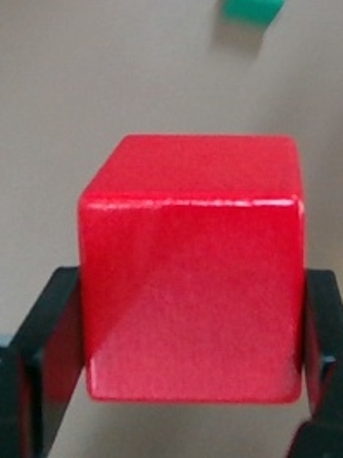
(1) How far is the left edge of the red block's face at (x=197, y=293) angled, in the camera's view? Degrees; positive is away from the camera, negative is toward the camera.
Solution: 4
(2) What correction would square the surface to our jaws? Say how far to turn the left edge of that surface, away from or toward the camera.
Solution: Turn it toward the camera by 1 deg
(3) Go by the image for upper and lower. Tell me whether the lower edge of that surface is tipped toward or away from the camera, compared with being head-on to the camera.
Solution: Away
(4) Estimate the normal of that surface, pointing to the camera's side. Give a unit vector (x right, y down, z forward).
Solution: x=-0.10, y=0.33, z=-0.94
